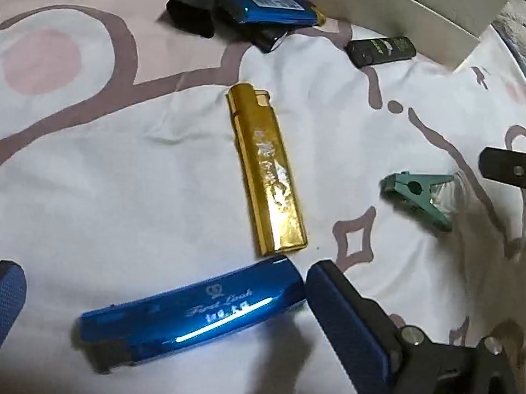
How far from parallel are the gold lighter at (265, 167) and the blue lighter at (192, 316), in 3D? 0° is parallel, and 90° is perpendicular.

78 deg

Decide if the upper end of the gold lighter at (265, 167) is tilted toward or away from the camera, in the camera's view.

away from the camera

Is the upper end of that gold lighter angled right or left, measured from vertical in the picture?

left

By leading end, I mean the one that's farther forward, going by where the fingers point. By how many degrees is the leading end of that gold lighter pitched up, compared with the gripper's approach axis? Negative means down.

49

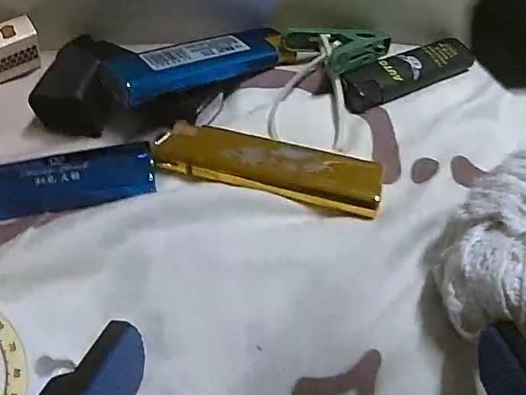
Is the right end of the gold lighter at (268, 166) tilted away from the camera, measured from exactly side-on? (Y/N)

N

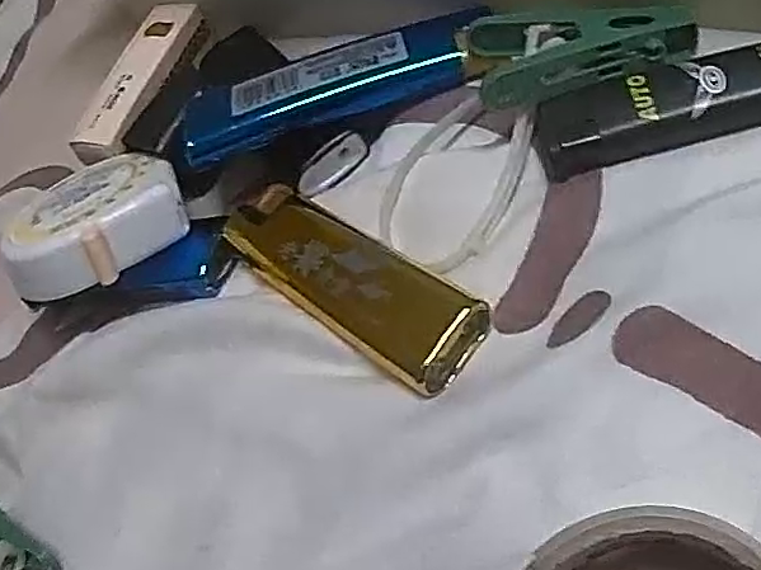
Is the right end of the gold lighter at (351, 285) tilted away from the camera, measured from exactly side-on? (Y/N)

N

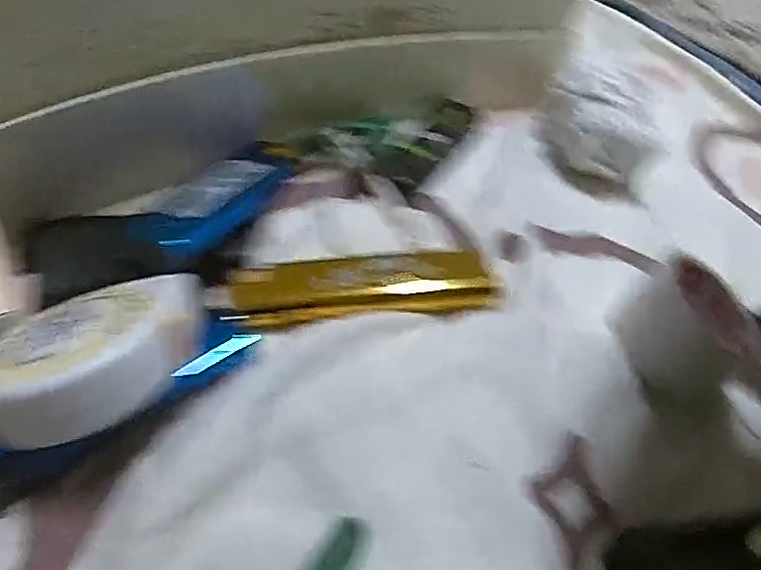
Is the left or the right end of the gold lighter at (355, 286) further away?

the right end

